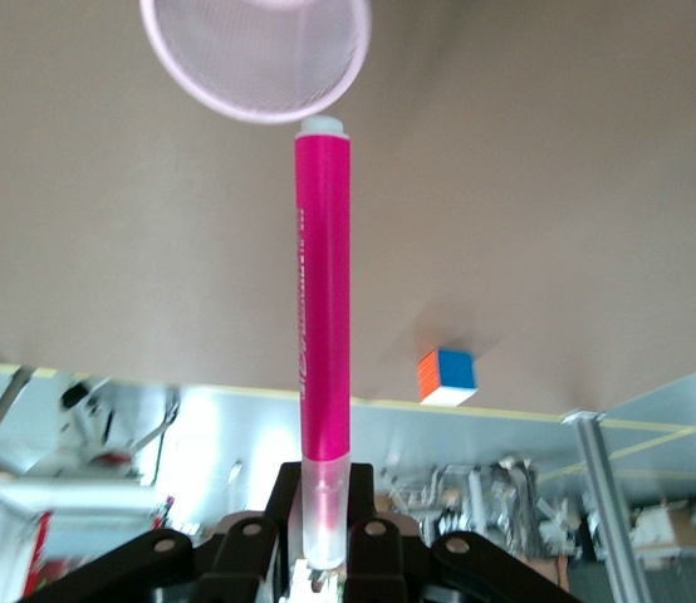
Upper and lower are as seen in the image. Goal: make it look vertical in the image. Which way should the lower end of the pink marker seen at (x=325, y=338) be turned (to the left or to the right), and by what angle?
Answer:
0 degrees.
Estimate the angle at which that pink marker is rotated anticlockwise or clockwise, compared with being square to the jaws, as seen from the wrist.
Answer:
Clockwise by 2 degrees.
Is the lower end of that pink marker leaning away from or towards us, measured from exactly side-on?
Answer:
Away.
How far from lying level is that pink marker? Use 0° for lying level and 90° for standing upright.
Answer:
44 degrees.
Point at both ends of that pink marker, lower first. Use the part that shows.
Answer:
(x=327, y=570) and (x=323, y=117)
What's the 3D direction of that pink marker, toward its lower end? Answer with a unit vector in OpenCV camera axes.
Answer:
(0.00, 0.97, 0.25)
